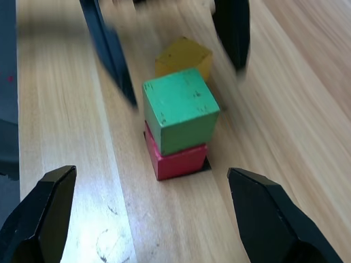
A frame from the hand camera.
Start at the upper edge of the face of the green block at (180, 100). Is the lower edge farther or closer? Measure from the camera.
Closer.

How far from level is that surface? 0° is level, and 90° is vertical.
2°.

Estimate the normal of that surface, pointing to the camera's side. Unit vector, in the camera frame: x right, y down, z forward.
x=0.07, y=-0.57, z=-0.82

